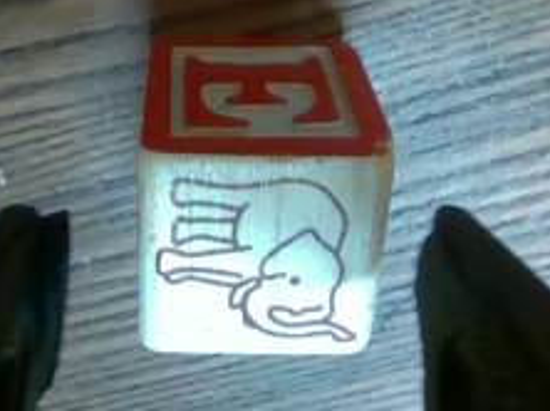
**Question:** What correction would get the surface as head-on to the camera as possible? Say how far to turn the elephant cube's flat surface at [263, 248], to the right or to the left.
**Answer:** turn it left by 2°

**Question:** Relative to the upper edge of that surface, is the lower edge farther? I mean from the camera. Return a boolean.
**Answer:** true

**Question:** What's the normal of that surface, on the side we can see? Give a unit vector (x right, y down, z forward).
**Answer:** (0.05, 0.51, -0.86)

